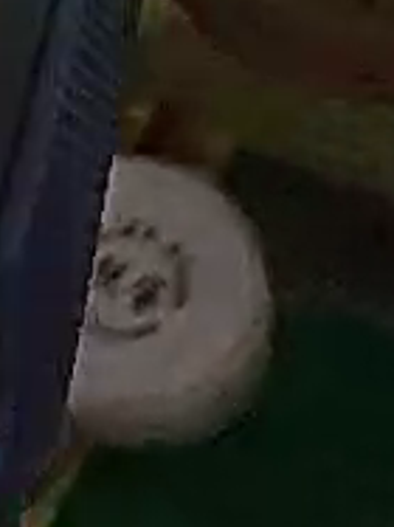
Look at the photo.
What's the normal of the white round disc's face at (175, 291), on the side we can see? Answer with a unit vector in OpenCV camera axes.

(-0.13, -0.31, -0.94)

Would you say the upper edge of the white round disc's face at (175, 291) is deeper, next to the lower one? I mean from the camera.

Yes

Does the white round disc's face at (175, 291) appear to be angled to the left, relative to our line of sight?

Yes

